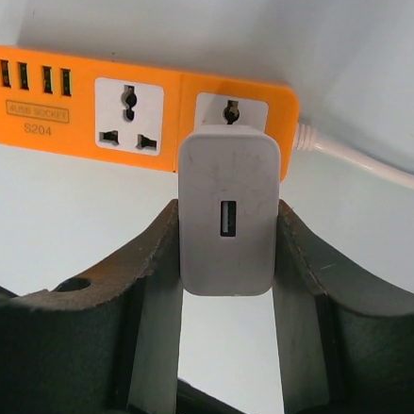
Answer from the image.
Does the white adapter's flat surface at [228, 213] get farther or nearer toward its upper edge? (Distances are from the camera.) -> nearer
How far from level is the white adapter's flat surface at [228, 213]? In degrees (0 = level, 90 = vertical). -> 8°
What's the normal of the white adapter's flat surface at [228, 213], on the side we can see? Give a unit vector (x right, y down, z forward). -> x=-0.03, y=0.19, z=-0.98
